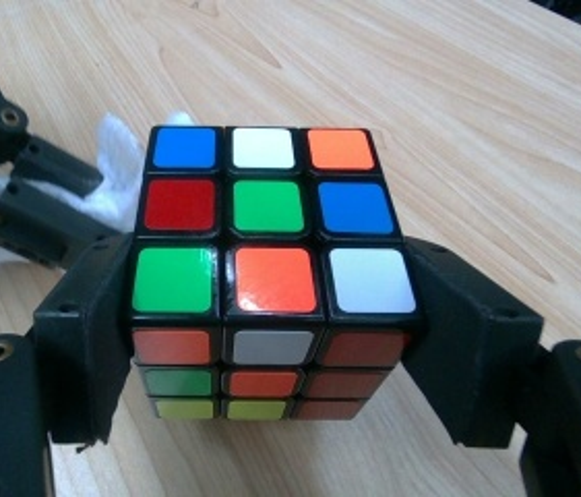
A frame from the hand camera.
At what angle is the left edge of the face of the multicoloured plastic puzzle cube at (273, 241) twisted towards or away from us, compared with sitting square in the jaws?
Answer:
towards by 1 deg
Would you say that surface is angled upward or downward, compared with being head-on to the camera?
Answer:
up
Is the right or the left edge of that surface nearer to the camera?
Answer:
left
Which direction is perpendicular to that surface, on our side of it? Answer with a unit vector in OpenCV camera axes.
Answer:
x=0.15, y=-0.57, z=-0.81
